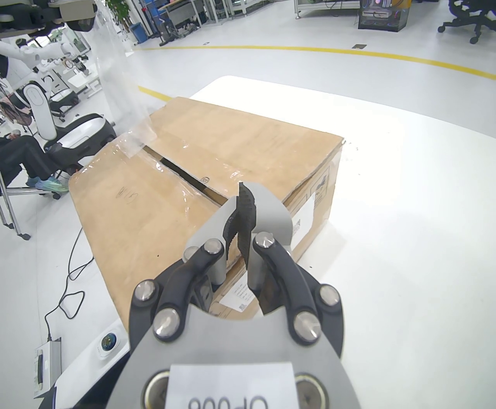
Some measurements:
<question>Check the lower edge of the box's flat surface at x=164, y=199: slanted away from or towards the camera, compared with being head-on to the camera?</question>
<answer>Towards.</answer>
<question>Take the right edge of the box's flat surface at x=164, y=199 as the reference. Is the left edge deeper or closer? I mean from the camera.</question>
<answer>Deeper.</answer>
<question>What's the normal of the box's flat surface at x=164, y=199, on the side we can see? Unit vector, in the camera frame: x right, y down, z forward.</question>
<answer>[-0.25, -0.51, -0.82]</answer>
